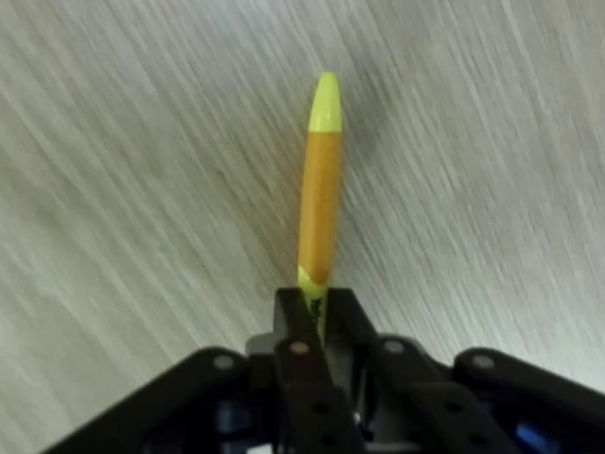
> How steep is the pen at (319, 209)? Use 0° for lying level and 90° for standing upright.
3 degrees
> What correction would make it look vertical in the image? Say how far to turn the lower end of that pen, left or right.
turn it right by 4 degrees
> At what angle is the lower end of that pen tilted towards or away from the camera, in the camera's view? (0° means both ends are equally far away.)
away from the camera by 11 degrees
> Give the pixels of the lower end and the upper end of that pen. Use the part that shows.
(309, 339) and (330, 72)
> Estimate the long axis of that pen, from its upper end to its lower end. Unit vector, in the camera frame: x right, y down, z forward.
x=-0.06, y=0.97, z=0.22
